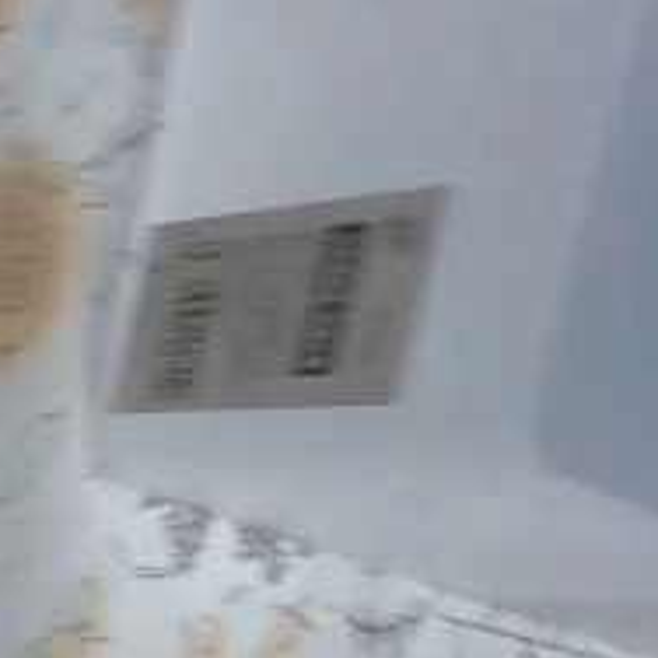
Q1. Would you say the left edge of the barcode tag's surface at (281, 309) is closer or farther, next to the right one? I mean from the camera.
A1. farther

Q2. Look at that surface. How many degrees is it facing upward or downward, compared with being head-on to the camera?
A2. upward by 17°

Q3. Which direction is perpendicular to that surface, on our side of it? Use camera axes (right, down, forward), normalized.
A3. (-0.38, -0.27, -0.89)

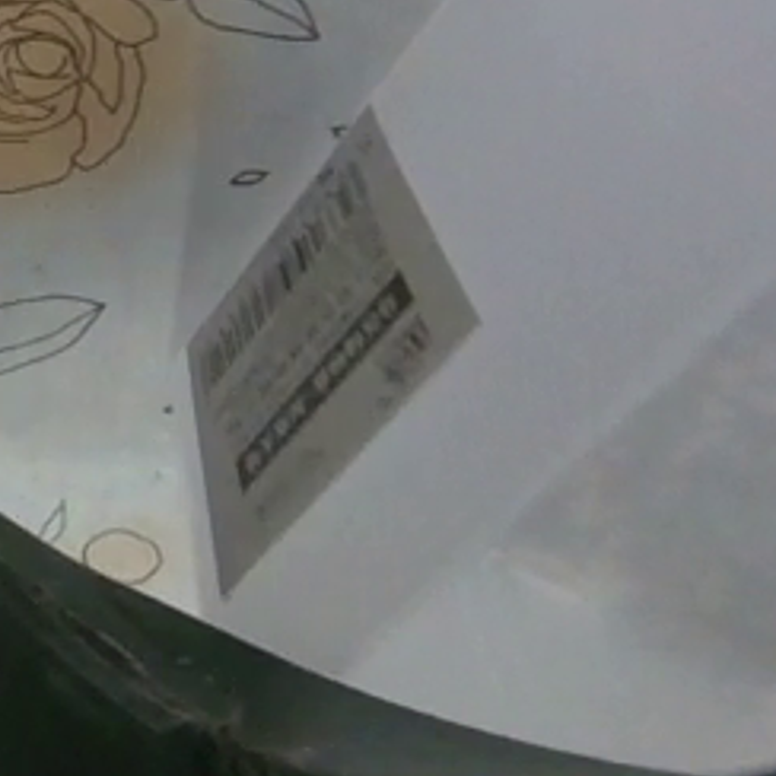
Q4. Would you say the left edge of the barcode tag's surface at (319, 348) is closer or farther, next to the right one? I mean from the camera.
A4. farther

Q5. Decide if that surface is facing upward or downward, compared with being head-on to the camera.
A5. upward

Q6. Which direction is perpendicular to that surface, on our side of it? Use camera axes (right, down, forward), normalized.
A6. (-0.79, -0.42, -0.44)

